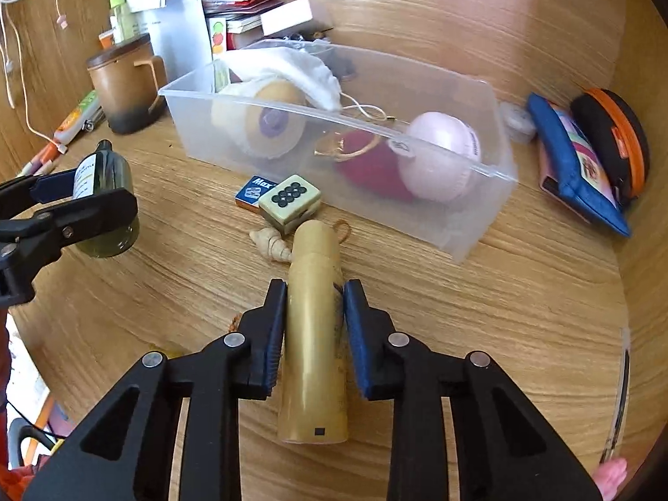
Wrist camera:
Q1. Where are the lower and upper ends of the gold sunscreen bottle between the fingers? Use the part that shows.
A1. (311,443) and (317,220)

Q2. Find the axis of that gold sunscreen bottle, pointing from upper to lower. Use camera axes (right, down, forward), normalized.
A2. [0.02, 0.81, -0.59]

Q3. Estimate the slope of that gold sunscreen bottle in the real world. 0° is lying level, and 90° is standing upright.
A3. 3 degrees.

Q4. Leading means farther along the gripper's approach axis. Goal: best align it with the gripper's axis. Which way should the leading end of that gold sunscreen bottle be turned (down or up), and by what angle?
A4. Turn it down by 33 degrees.

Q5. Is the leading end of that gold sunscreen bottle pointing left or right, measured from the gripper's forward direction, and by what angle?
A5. Right by 2 degrees.

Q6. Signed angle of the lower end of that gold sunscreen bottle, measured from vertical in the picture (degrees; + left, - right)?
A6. 2

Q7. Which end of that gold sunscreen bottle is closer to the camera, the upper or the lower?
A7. Lower.

